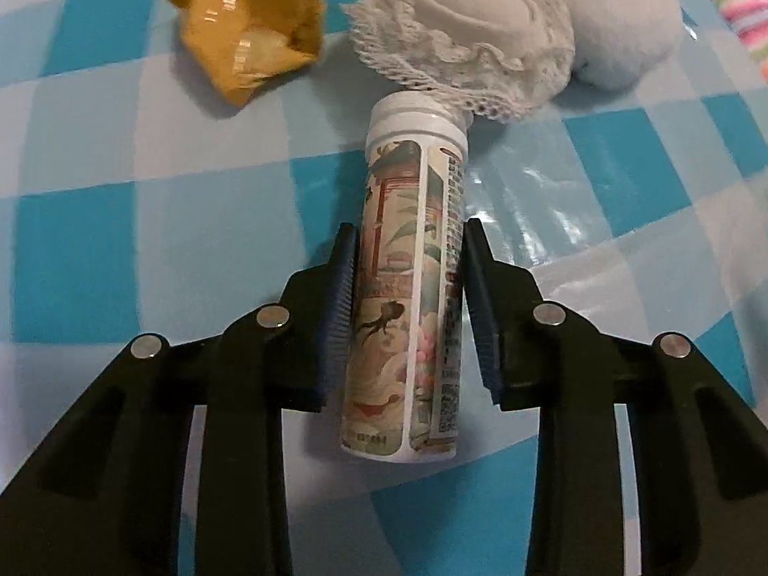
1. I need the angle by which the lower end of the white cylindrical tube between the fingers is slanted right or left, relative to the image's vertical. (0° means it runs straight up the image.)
Left by 3°
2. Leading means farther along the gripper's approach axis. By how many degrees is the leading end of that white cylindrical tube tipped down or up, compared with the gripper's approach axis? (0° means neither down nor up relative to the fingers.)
Up by 38°
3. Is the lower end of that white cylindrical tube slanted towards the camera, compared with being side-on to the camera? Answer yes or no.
Yes
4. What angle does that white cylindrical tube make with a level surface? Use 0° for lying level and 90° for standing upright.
6°
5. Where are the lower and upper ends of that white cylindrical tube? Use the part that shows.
<398, 461> and <414, 91>
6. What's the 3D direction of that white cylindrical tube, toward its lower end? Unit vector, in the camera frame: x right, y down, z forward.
[-0.07, 0.96, -0.28]
